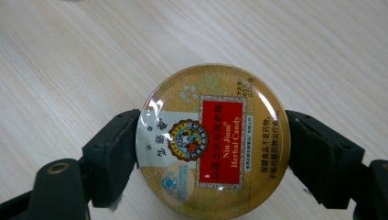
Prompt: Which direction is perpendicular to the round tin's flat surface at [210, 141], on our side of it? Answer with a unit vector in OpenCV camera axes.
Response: (0.05, -0.03, -1.00)

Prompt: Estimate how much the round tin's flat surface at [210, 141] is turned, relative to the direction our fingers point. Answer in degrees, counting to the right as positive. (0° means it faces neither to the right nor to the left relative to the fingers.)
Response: 3

